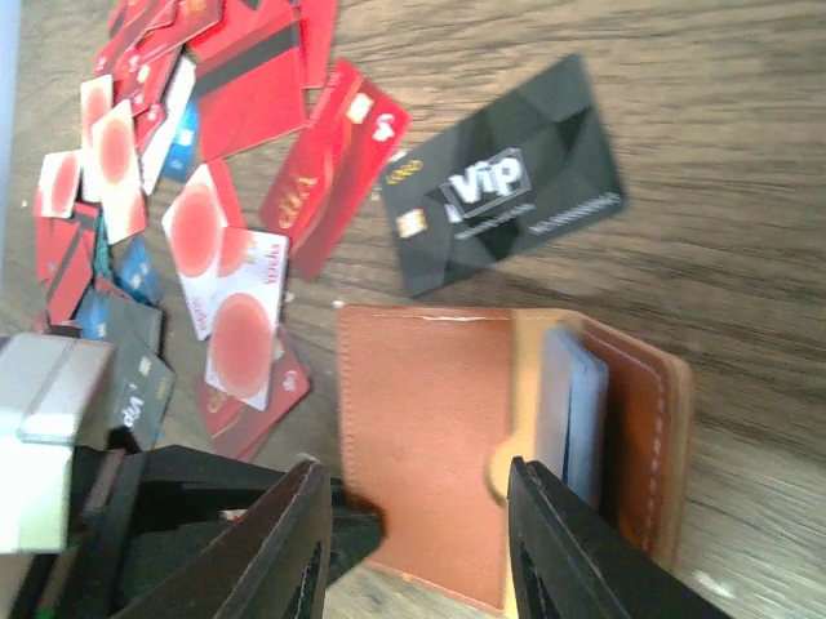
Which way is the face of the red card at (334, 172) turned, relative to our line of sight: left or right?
left

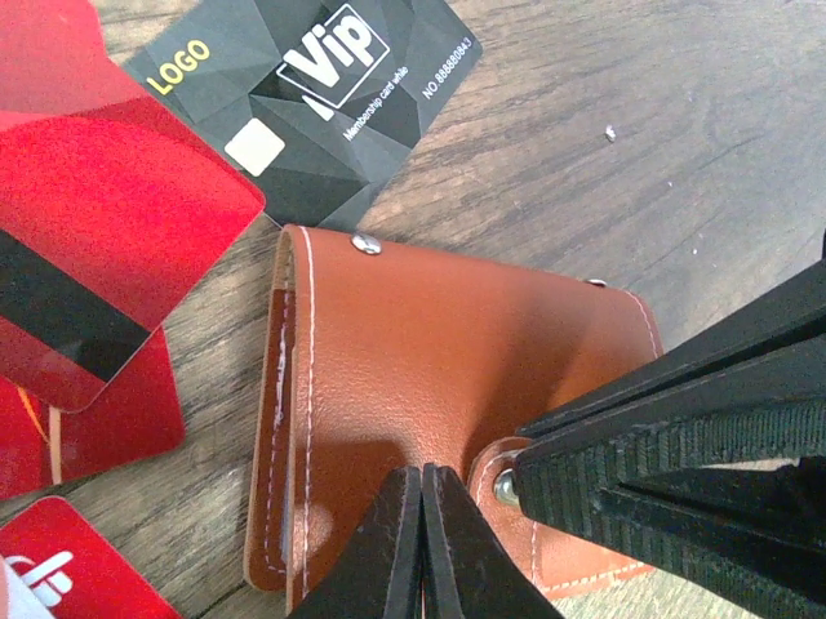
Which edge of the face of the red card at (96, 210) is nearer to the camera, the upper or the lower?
lower

